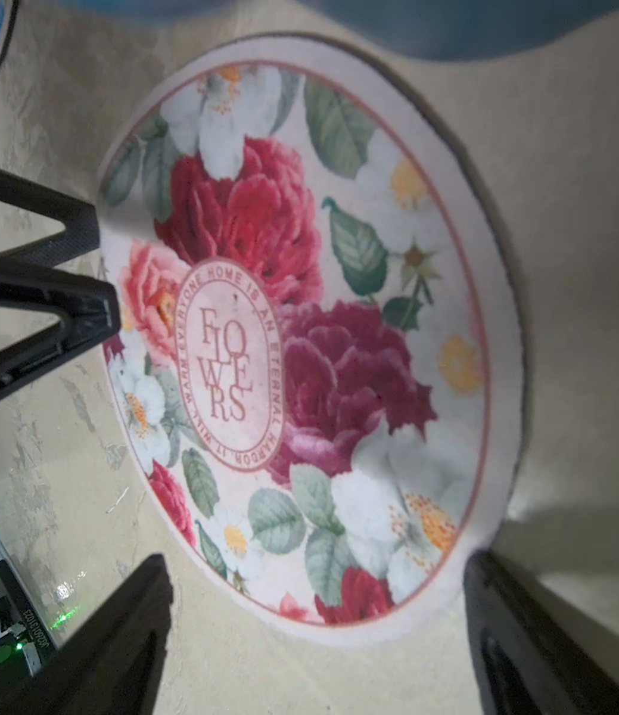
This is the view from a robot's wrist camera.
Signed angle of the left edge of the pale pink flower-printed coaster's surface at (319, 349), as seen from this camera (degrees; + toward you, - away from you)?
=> -38
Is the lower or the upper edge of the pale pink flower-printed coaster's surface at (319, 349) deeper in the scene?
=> Lower
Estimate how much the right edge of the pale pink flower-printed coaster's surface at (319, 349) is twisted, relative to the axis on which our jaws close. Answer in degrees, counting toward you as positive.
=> 37
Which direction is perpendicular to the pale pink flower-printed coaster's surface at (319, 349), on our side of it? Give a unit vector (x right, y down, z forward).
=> [-0.62, 0.19, -0.76]
